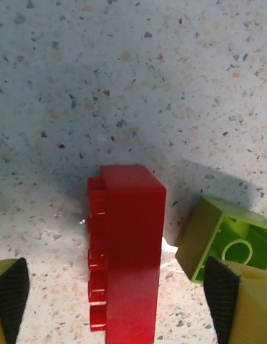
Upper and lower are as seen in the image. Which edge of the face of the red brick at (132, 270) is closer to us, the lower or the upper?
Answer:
the upper edge
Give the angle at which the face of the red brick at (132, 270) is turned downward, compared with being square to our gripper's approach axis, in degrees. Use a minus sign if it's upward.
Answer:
-11
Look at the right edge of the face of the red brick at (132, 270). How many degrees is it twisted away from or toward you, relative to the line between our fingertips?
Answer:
away from me by 9 degrees
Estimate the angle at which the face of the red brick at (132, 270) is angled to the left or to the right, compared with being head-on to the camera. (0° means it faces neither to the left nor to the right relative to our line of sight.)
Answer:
to the right by 13 degrees
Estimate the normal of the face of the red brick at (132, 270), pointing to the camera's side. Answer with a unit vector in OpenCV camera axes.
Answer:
[0.20, 0.27, -0.94]
